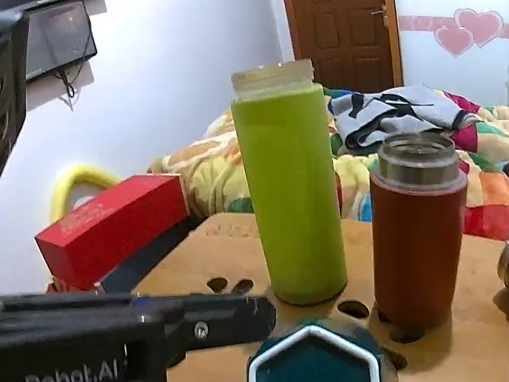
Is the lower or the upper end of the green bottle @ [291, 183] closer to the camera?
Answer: upper
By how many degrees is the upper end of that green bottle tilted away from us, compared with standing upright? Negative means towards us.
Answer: 1
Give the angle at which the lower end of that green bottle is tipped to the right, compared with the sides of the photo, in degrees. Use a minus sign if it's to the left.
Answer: 10
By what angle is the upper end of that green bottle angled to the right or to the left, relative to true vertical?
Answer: 0 degrees
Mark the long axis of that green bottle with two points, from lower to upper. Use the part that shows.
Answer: [313, 304] and [270, 65]
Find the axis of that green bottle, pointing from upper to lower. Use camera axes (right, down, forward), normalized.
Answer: (0.22, 0.91, 0.35)
